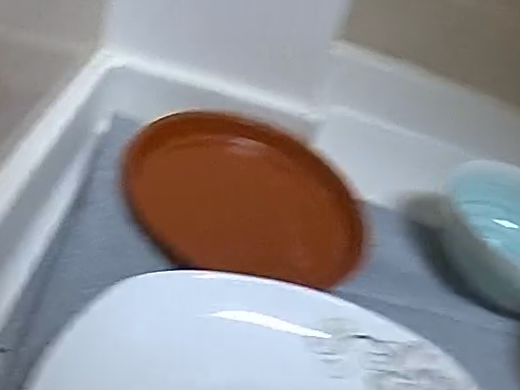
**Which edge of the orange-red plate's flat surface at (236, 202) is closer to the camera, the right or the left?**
the left edge

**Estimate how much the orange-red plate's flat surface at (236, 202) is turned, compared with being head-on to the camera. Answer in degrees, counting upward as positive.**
47

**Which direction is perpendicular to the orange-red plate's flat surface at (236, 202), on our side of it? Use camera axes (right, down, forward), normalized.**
(0.33, -0.70, -0.63)

